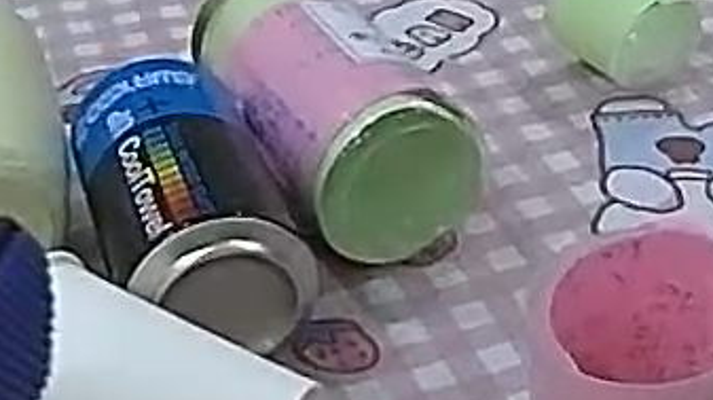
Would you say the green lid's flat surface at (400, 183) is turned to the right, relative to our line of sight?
Yes.
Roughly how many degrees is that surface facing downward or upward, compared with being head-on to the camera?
Down by 28 deg.
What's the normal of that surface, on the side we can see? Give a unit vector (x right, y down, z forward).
(0.40, 0.44, -0.81)
